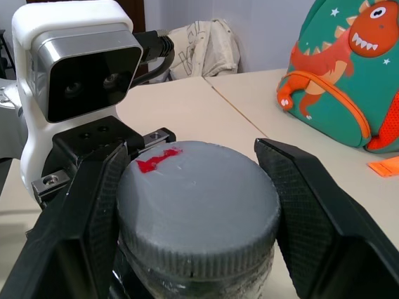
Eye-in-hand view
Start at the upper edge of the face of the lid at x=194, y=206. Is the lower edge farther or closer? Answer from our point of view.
closer
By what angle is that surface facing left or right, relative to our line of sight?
2° right
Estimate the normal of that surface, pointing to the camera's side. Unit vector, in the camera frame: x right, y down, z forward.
(0.03, -0.78, -0.63)
